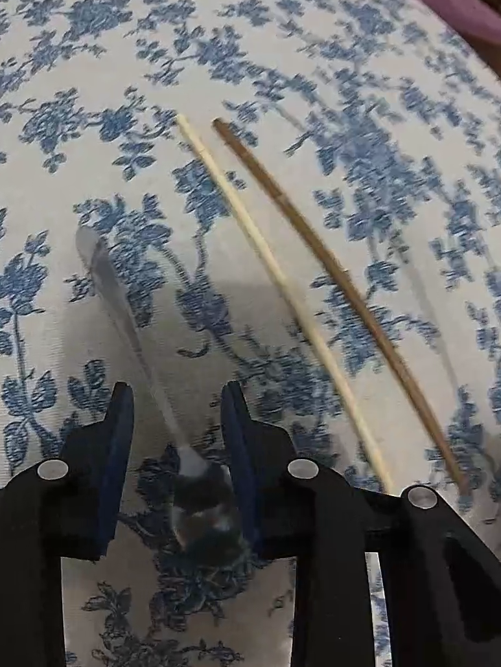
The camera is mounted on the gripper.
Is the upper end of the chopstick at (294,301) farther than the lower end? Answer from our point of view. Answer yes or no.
yes
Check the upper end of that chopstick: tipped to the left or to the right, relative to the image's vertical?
to the left
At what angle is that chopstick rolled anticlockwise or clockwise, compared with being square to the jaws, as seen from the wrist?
30 degrees anticlockwise
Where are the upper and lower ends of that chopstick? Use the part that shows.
(176,116) and (393,494)
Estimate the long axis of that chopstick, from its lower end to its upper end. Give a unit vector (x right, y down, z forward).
[-0.47, -0.87, 0.14]
